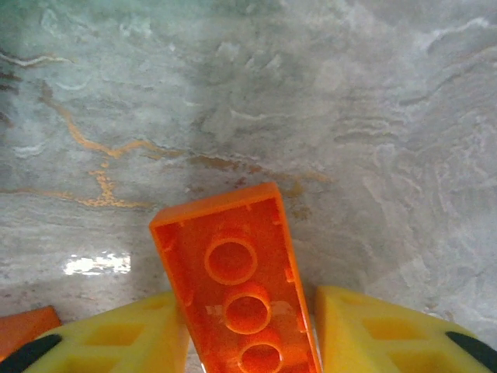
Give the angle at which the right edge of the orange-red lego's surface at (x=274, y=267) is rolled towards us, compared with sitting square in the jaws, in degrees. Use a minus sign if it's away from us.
0

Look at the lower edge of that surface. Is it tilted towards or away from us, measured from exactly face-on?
away

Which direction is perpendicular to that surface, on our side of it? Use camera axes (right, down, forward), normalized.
(0.00, 0.31, -0.95)

